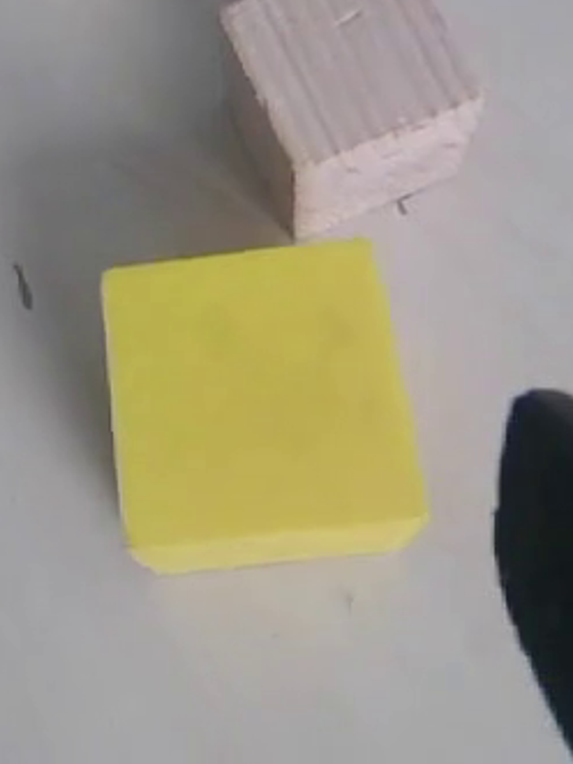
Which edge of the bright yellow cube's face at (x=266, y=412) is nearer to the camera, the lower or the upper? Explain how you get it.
Normal (right, down, forward): [0.00, -0.23, -0.97]
Result: Lower
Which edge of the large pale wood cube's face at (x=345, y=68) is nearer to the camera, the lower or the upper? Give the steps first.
Normal (right, down, forward): [-0.02, -0.23, -0.97]
Result: Lower
